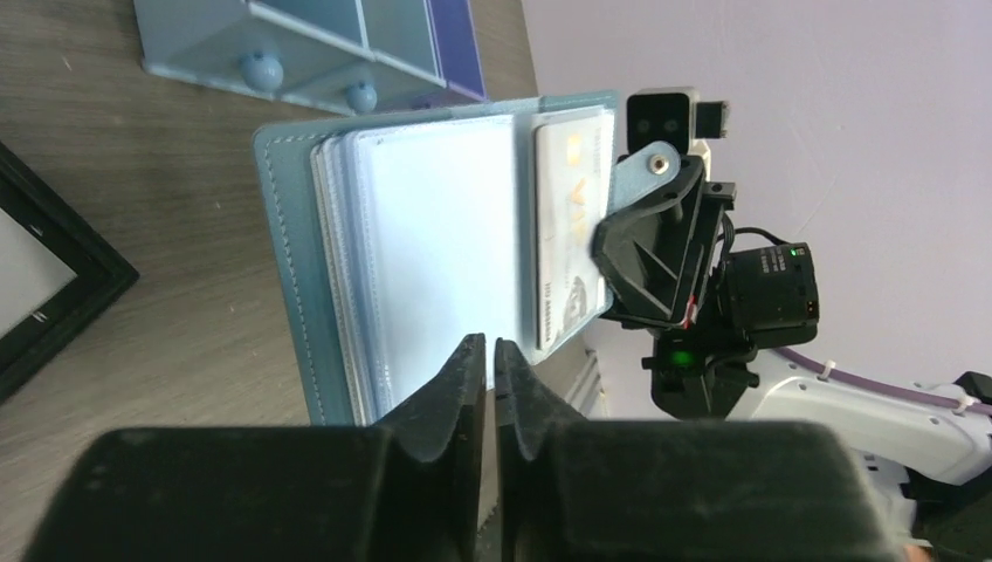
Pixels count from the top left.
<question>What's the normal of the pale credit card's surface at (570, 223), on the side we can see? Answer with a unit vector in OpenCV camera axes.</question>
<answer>x=0.81, y=0.20, z=-0.55</answer>
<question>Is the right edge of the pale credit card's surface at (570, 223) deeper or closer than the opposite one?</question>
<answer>Deeper.</answer>
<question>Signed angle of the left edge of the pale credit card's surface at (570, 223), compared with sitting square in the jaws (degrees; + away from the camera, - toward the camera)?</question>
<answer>-54</answer>
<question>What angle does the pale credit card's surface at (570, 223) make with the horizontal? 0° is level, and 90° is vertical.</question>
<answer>20°.</answer>
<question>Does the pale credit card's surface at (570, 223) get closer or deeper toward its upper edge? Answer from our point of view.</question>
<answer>Closer.</answer>
